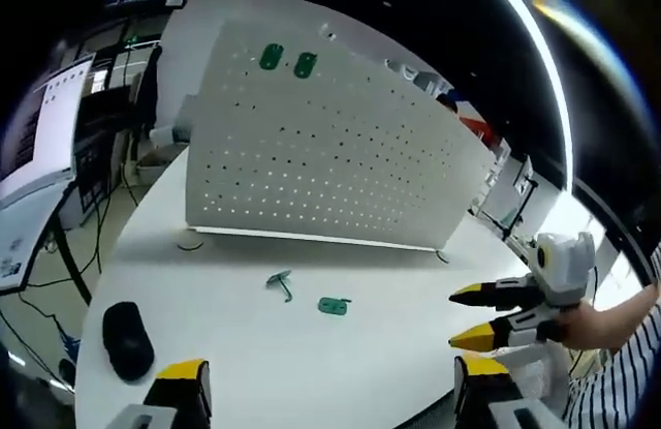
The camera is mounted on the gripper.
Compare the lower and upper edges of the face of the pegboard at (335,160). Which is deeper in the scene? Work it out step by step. Normal (right, down, forward): x=0.32, y=0.51, z=-0.79
Result: Lower
